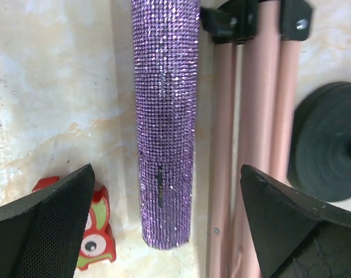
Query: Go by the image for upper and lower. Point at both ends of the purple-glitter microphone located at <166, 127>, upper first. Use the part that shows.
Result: <165, 0> and <166, 248>
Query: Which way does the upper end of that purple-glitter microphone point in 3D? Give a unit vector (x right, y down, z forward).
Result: [0.00, -0.97, -0.23]
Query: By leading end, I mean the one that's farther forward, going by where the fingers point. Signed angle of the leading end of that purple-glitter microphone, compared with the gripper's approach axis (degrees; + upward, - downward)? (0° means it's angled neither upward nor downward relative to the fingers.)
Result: 54
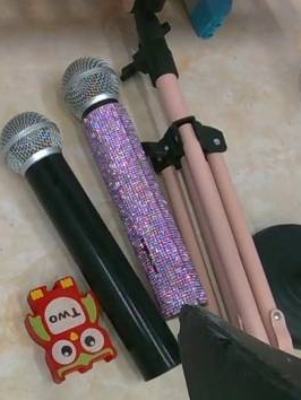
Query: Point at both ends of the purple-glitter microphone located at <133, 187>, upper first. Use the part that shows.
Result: <79, 58> and <184, 313>
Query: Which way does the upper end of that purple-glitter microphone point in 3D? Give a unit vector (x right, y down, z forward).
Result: [-0.37, -0.87, 0.32]
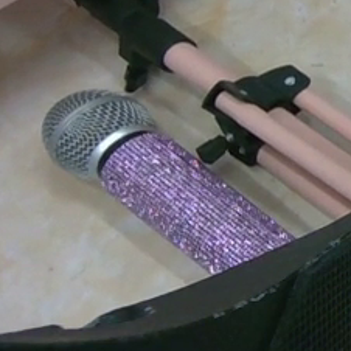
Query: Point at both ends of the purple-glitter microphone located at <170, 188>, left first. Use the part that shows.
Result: <57, 102> and <268, 264>
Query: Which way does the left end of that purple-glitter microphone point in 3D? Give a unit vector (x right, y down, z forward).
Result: [-0.58, -0.54, 0.61]
